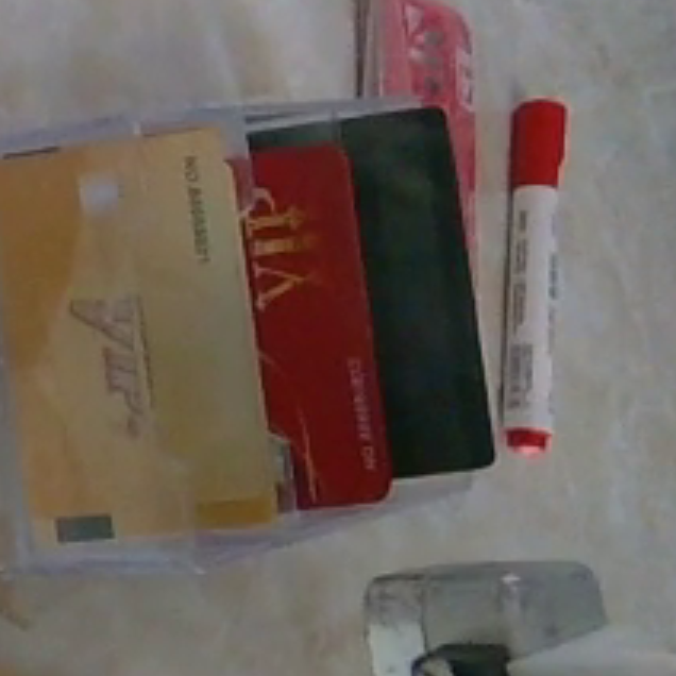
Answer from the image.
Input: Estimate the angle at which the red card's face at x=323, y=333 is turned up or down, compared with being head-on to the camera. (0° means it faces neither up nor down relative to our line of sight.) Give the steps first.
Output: Normal (right, down, forward): x=0.35, y=0.02, z=-0.94
Result: 1° down.
